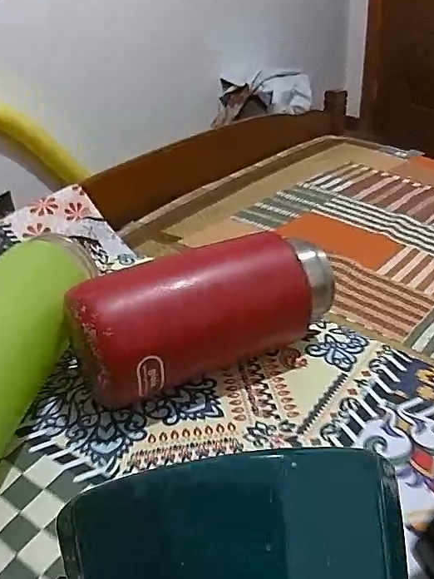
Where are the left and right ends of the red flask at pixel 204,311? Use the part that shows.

78,359 and 331,269

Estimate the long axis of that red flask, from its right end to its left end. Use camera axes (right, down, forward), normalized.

(-0.87, 0.30, -0.39)

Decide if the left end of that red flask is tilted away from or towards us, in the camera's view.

Towards.

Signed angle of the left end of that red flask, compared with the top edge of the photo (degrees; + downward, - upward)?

20

